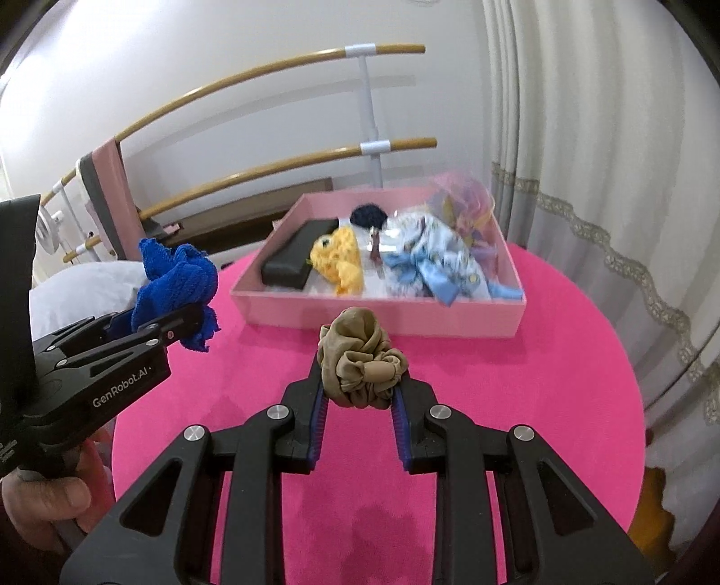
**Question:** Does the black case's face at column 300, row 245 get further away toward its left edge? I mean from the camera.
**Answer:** Yes.

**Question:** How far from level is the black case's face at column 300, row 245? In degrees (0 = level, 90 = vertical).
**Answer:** 4°.

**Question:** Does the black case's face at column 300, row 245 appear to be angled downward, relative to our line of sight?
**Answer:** No.

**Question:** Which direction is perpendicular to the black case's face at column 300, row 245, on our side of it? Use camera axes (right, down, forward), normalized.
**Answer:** [-0.07, -0.76, -0.65]

